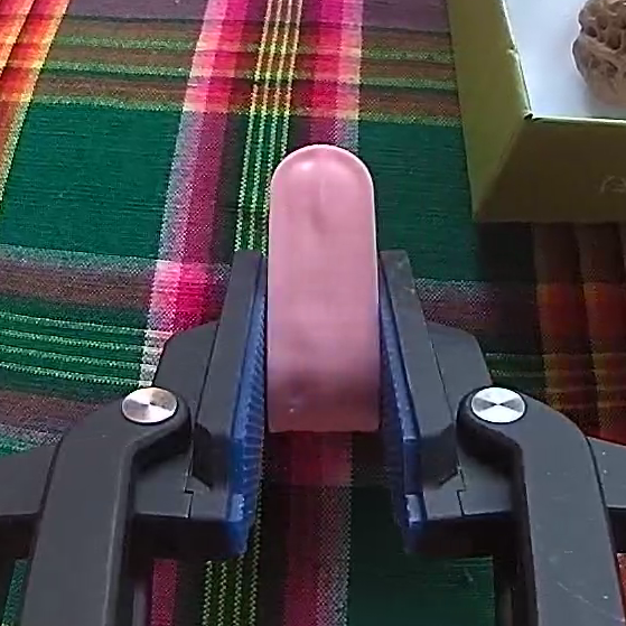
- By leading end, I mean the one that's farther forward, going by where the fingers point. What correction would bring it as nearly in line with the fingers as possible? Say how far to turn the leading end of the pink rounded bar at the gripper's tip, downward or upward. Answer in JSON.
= {"turn": "down", "degrees": 46}
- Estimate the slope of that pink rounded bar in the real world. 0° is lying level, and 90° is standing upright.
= 8 degrees
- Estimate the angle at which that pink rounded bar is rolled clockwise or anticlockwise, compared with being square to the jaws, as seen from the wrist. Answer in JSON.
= {"direction": "none", "degrees": 0}
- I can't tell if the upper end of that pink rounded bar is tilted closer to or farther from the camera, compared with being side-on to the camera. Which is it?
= farther
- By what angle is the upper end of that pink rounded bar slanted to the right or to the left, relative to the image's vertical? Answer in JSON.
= {"direction": "none", "degrees": 0}
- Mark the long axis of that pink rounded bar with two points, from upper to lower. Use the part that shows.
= (321, 145) and (320, 432)
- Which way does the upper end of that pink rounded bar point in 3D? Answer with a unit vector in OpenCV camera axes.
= (0.01, -0.98, 0.18)
